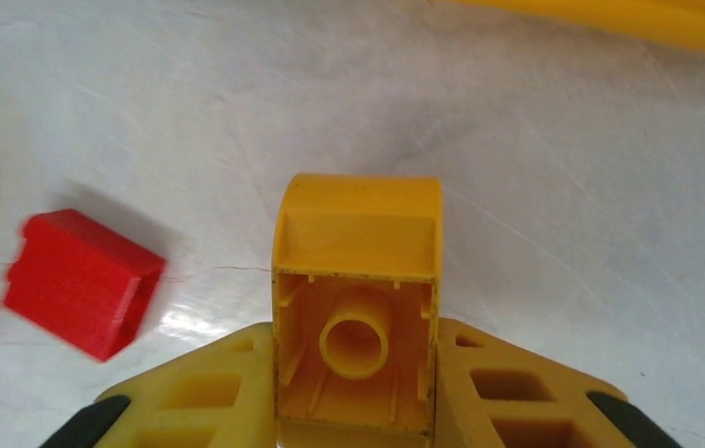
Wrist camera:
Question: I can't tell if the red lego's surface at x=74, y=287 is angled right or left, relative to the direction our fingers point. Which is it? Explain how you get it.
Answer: Normal (right, down, forward): [-0.14, 0.19, -0.97]
Fingers: [-0.01, -0.52, 0.85]
Result: Left

